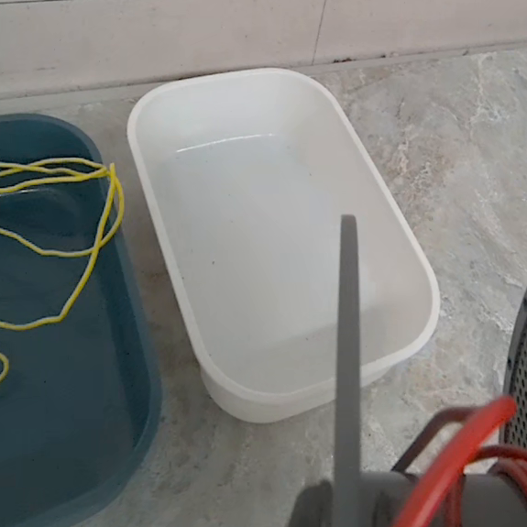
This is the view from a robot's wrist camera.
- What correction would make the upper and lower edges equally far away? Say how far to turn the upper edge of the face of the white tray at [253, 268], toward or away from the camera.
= turn it toward the camera by 30°
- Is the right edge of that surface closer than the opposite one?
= no
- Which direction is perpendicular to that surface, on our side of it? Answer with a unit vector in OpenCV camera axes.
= x=0.14, y=-0.50, z=-0.85
